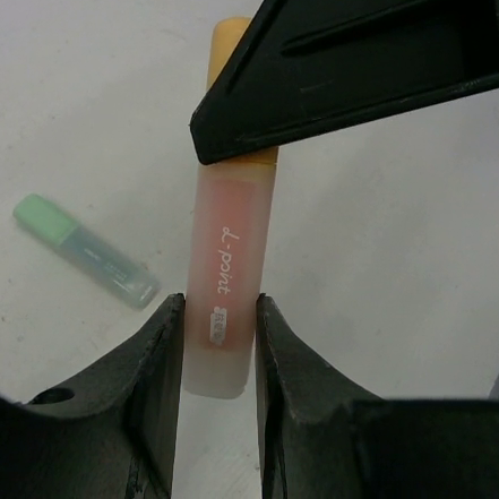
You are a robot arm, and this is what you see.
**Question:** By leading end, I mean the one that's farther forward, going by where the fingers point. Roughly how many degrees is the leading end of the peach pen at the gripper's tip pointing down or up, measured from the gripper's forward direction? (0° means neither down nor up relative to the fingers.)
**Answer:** Up by 51°.

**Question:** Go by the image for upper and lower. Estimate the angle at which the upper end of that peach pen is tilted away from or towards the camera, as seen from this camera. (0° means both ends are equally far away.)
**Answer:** Towards by 15°.

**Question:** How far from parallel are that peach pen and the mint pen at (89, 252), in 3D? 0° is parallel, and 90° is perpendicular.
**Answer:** 61°.

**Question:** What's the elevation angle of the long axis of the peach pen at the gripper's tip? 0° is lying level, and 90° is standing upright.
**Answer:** 36°.

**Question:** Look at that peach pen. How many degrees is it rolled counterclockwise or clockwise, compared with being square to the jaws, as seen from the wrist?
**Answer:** Clockwise by 7°.

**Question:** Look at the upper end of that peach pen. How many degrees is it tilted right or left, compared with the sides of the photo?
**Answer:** Right by 6°.

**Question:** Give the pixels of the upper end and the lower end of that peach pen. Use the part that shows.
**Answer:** (238, 144) and (212, 396)

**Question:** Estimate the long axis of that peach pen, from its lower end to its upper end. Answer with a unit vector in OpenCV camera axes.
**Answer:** (0.11, -0.97, -0.20)

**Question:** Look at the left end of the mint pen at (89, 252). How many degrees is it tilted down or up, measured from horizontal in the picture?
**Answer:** Up by 37°.

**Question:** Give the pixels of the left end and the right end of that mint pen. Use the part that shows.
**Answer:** (21, 201) and (152, 299)

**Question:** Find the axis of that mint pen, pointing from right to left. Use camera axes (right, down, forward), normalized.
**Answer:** (-0.81, -0.59, 0.00)

